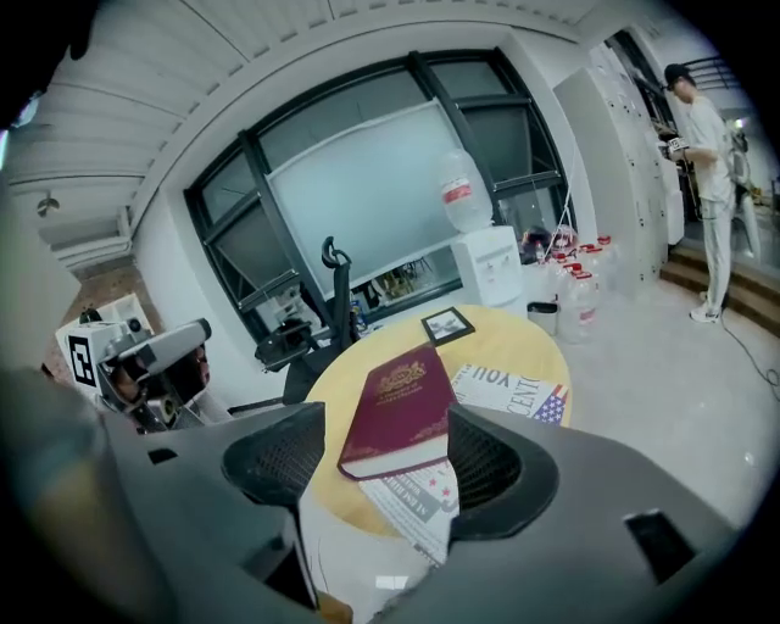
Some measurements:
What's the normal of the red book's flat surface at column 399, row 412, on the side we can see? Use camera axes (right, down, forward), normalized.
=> [-0.52, -0.83, -0.18]
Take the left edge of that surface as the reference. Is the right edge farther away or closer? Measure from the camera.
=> closer
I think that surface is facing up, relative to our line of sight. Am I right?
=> yes
